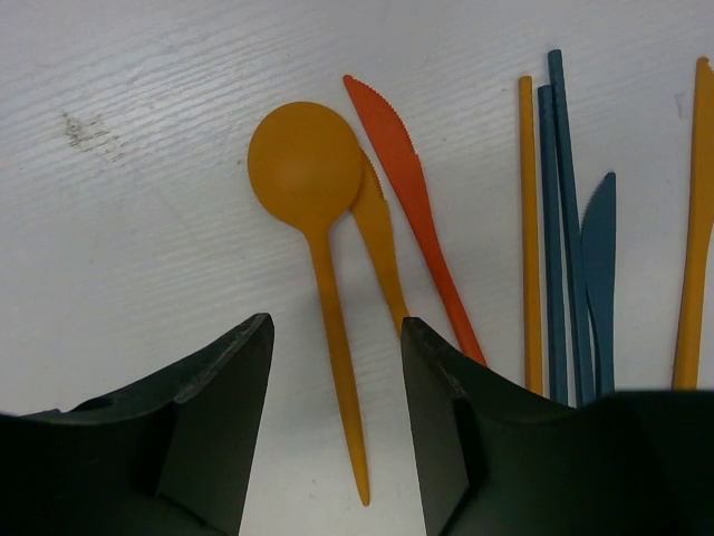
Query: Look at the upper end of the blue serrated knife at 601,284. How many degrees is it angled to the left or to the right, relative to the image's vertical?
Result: left by 2 degrees
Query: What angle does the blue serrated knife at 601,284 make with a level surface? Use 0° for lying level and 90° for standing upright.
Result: 0 degrees
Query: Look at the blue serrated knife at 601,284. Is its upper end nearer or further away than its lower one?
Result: nearer
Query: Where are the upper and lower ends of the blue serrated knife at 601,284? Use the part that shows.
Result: 598,173 and 604,397
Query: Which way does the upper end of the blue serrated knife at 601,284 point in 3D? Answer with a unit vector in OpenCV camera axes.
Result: x=-0.18, y=-0.95, z=-0.25
